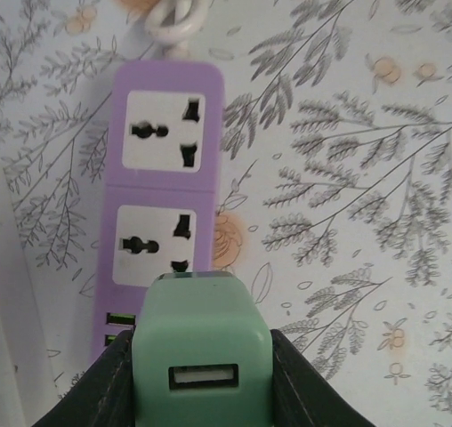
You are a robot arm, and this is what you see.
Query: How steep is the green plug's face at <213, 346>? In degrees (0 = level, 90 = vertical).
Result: 12 degrees.
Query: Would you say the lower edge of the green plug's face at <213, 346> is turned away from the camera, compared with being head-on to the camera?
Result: Yes.
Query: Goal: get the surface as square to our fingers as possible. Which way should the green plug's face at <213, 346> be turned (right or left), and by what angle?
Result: Turn it 3 degrees left.
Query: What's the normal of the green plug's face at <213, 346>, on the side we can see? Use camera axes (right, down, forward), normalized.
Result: [0.11, 0.14, -0.98]
